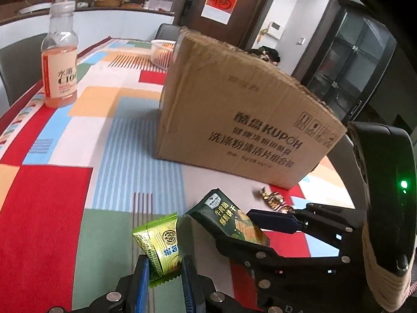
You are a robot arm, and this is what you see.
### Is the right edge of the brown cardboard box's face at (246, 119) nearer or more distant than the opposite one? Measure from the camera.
More distant.

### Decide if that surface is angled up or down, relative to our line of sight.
Down.

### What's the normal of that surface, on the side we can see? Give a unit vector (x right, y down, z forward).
x=0.11, y=0.68, z=-0.72

